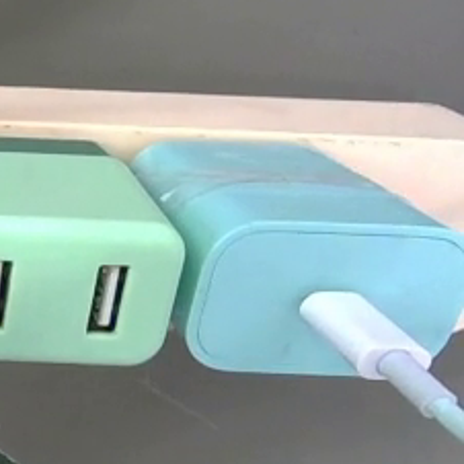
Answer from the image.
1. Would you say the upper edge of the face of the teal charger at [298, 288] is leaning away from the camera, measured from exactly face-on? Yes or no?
no
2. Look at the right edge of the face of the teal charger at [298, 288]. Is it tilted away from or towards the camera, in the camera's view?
away
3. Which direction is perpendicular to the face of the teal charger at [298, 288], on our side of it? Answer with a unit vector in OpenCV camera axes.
[0.38, 0.36, -0.85]
